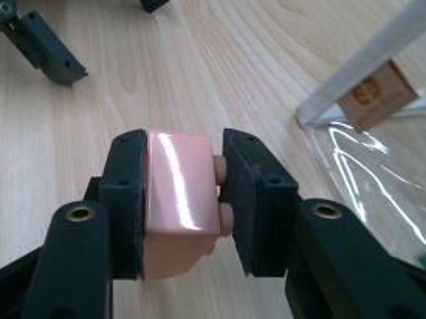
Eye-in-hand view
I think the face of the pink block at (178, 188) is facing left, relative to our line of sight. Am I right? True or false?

false

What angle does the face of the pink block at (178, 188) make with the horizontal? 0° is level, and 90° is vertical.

5 degrees

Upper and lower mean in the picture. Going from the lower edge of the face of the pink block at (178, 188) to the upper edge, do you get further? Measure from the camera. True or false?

true

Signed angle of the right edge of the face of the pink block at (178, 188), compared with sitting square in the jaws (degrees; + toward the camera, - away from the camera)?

-5

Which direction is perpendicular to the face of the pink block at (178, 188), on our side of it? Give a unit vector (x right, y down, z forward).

[0.23, -0.56, -0.80]

